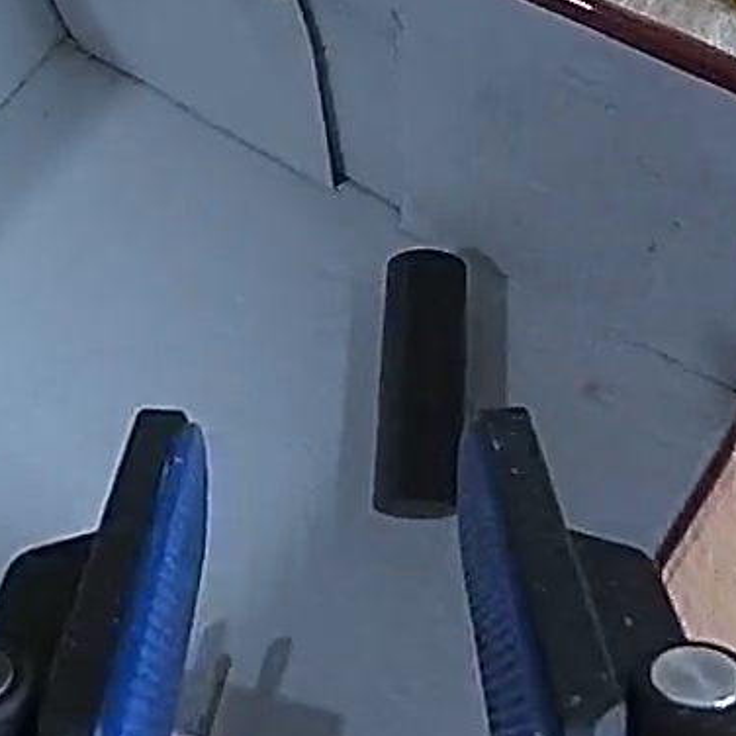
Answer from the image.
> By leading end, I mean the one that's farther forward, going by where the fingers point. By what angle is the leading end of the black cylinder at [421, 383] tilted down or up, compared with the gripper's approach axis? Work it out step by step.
Ends: upper [434, 247]; lower [407, 518]
Axis, lower to upper (right, down, forward): x=0.11, y=-0.95, z=0.28
Fingers: x=-0.03, y=-0.44, z=0.90
Result: up by 48°
